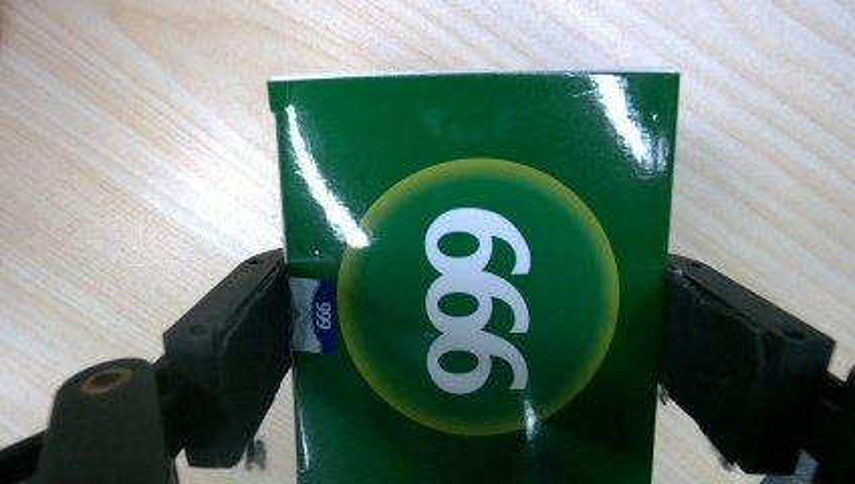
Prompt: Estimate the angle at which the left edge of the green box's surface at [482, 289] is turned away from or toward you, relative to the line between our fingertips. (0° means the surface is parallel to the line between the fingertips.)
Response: 3° away

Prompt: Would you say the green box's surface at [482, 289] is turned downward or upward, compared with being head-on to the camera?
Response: down

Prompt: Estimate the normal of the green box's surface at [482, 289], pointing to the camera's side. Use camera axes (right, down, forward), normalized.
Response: [-0.04, 0.15, -0.99]

